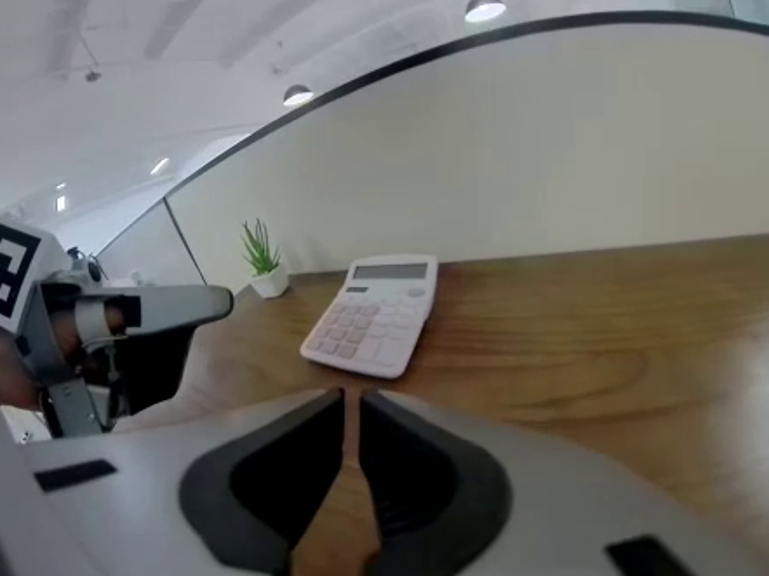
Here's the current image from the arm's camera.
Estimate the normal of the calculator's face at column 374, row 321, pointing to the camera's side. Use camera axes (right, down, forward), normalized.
x=-0.34, y=-0.68, z=-0.66
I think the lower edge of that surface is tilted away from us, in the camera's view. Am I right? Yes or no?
no
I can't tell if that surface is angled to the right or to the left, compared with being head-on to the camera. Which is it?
left
